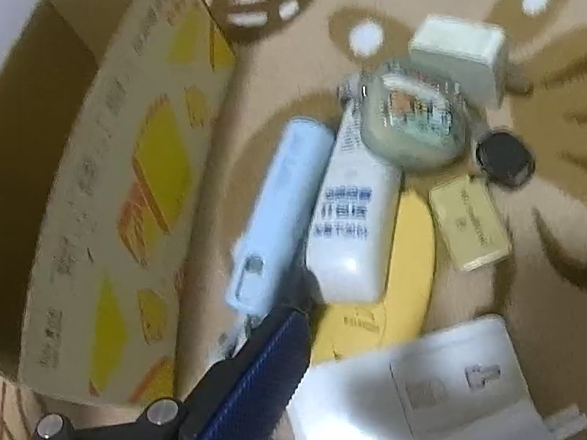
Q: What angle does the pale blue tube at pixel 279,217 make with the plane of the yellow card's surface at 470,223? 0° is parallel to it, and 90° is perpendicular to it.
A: 2°
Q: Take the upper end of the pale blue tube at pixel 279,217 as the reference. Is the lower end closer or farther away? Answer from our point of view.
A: Closer
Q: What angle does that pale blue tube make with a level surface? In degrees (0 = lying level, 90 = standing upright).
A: 0°
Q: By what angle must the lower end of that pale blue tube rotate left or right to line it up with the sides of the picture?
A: Turn it 19° right
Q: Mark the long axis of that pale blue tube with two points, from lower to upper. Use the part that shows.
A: 249,316 and 316,121
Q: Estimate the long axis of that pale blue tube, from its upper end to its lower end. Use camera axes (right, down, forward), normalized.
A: (-0.32, 0.90, -0.29)
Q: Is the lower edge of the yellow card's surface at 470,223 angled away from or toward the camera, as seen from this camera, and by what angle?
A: 22° toward
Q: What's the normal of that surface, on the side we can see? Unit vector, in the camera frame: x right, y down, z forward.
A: (-0.44, -0.38, -0.81)
